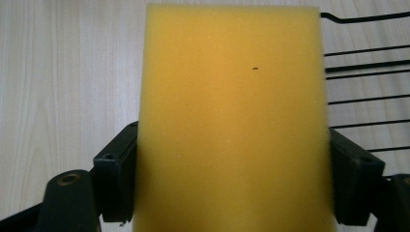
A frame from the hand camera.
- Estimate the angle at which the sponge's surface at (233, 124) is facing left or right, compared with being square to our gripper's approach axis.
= 1 degree left
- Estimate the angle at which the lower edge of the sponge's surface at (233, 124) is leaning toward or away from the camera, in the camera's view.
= 3 degrees toward
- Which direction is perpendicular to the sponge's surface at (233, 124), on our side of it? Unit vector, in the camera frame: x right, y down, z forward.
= [0.00, -0.08, -1.00]
